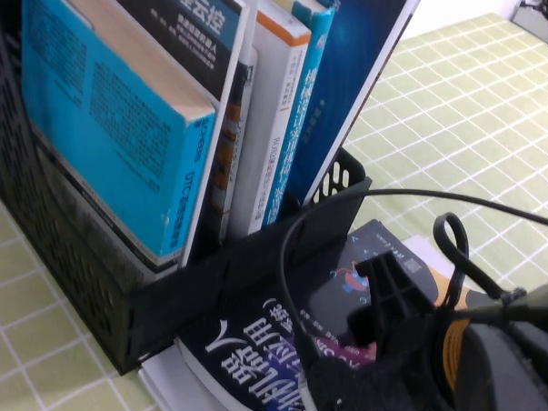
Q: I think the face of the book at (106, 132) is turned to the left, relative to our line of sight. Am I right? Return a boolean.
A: True
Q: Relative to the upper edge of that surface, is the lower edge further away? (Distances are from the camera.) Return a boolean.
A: True
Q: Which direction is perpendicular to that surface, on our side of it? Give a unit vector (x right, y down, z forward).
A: (-0.70, 0.32, -0.63)
